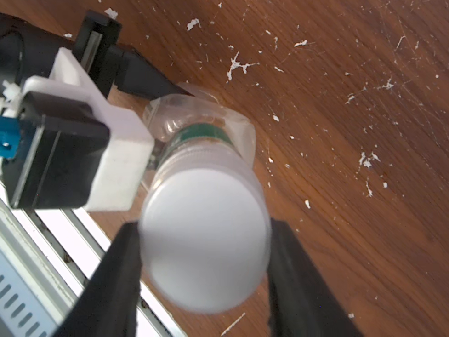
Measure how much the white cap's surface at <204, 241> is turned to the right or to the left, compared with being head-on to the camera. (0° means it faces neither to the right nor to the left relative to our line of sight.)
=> 1 degree right
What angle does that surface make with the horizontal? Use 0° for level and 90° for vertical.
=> 6 degrees
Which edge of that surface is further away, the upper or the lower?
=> lower
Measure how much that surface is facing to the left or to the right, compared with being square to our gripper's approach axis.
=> 1 degree left
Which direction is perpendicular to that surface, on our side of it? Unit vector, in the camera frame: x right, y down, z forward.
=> x=0.08, y=0.34, z=-0.94
